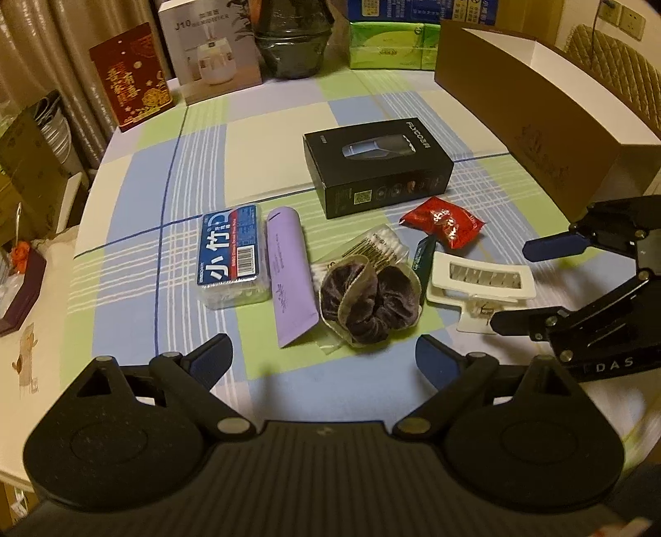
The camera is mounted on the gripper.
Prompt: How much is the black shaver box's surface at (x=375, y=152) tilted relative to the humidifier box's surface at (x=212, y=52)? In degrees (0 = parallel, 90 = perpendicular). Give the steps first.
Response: Normal (right, down, forward): (0.00, -0.45, -0.90)
Other normal: (0.33, 0.80, -0.50)
Result: 85 deg

